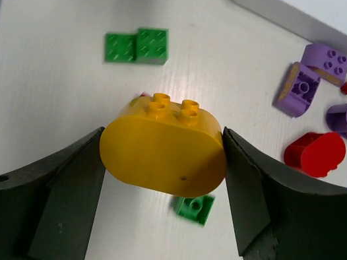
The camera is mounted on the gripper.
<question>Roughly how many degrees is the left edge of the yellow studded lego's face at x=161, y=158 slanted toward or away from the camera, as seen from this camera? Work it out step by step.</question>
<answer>Normal (right, down, forward): [-0.07, 0.43, -0.90]
Result: away from the camera by 7°</answer>
